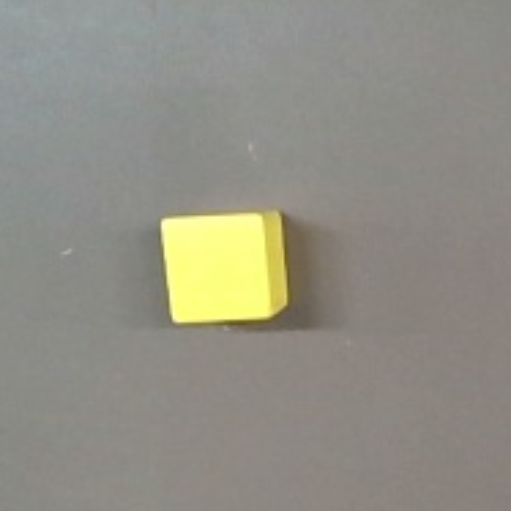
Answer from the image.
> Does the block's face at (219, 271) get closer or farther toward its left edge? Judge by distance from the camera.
Farther.
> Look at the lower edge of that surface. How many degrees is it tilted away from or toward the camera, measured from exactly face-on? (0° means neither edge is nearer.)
Away from the camera by 4 degrees.
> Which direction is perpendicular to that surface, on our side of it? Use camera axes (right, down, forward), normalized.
x=-0.21, y=0.04, z=-0.98
